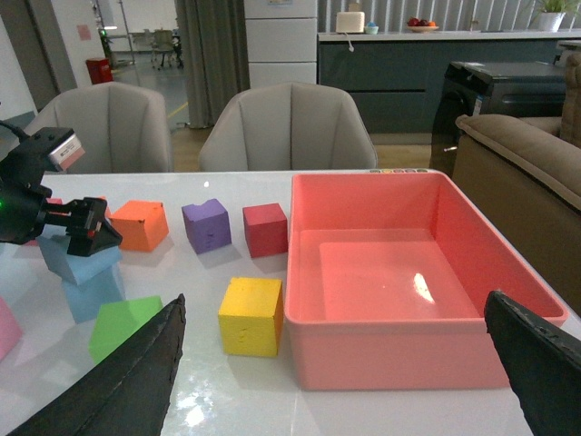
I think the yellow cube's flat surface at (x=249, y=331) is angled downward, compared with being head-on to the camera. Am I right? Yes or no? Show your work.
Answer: Normal (right, down, forward): [-0.13, 0.51, -0.85]
Result: Yes
